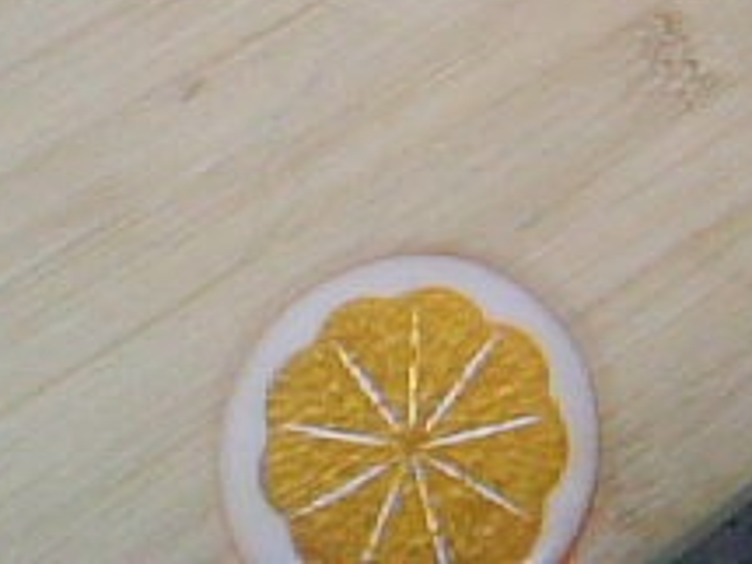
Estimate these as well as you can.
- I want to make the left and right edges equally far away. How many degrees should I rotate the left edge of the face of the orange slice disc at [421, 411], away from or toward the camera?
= turn it 4° toward the camera
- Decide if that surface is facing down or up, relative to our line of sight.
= up
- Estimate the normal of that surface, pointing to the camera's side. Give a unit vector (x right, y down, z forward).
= [-0.09, -0.35, -0.93]
